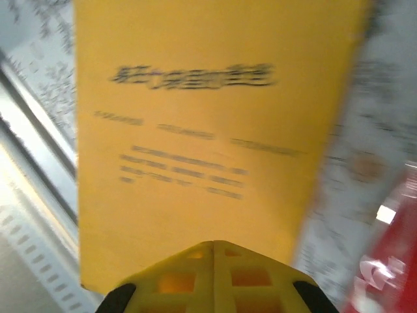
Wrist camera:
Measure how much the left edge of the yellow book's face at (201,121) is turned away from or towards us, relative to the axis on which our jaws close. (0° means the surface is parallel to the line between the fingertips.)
16 degrees away from us
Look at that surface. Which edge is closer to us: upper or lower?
The upper edge
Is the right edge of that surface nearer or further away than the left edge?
Nearer
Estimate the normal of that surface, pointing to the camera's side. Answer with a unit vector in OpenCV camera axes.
(-0.27, 0.27, -0.92)
